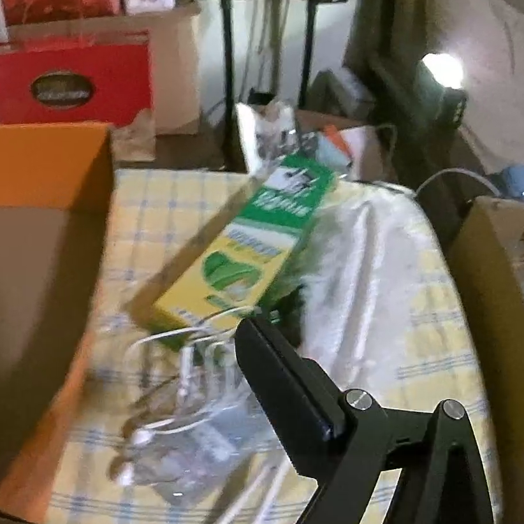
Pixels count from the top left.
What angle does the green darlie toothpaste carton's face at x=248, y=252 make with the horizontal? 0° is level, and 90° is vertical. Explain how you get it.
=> Normal (right, down, forward): (0.20, -0.66, -0.72)
Up: (0.21, -0.66, -0.72)
Result: 1 degree
